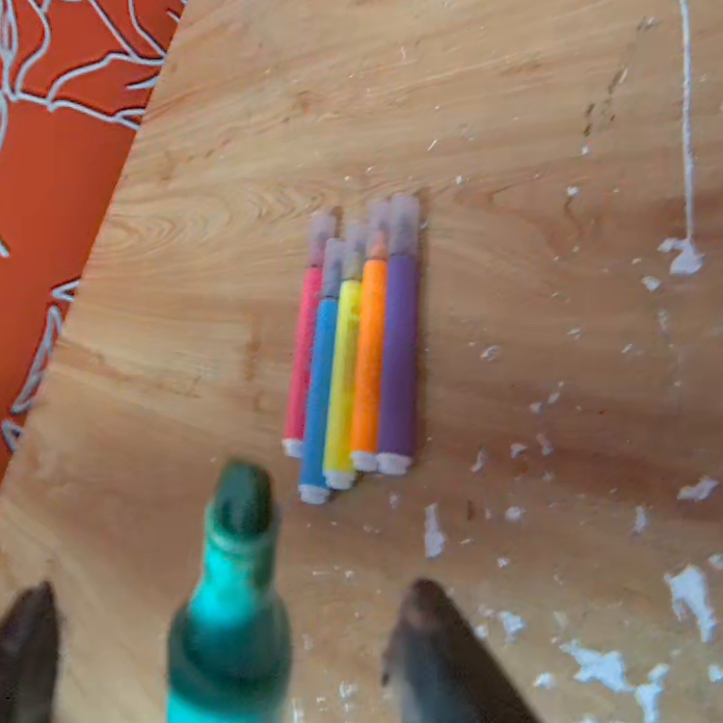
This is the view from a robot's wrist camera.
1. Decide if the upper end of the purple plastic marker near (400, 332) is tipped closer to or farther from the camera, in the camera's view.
farther from the camera
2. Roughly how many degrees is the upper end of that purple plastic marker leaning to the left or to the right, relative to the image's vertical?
to the right by 2°
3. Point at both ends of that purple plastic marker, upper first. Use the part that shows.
(406, 195) and (395, 475)
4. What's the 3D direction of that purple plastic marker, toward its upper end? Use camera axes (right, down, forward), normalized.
[0.08, -0.93, 0.35]
